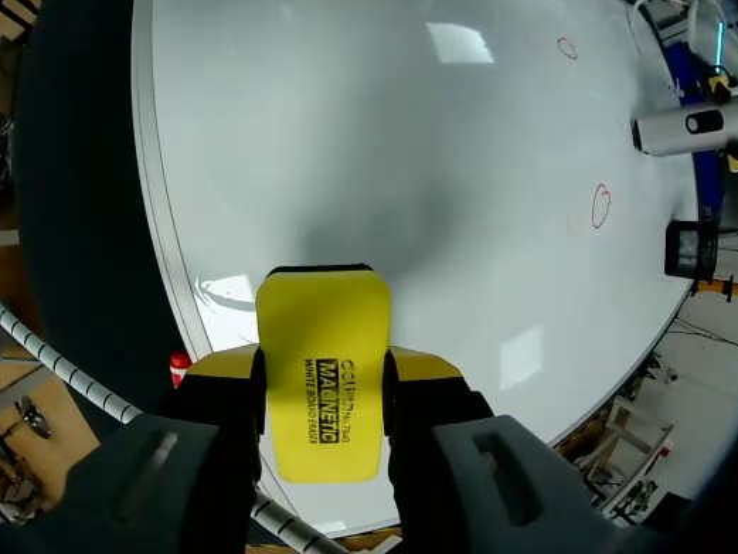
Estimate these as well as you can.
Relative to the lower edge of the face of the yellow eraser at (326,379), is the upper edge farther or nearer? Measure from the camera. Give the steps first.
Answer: Normal (right, down, forward): [0.16, 0.14, -0.98]
Result: nearer
